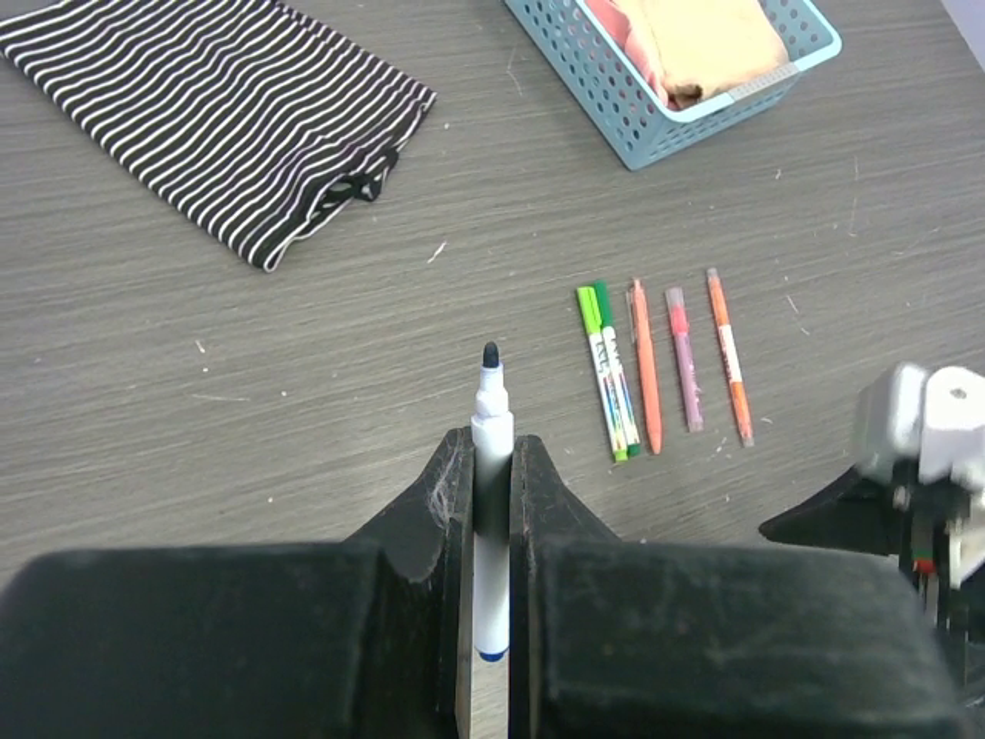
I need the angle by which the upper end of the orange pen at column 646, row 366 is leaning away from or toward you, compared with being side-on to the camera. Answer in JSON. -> {"direction": "away", "degrees": 18}
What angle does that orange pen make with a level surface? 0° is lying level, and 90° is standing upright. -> 1°
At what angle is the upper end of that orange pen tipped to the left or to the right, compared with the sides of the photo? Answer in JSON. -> {"direction": "left", "degrees": 7}
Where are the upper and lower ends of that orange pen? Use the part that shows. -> column 635, row 279 and column 657, row 453
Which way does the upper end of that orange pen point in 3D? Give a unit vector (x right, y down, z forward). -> [-0.04, -0.95, 0.32]
